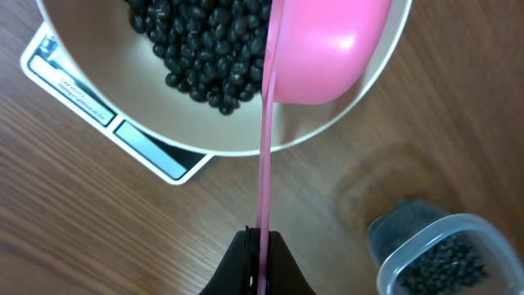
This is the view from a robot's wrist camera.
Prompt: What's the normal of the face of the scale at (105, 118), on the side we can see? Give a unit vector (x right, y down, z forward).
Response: (0.05, 0.43, -0.90)

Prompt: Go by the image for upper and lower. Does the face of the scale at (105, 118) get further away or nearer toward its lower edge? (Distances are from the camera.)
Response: Further away

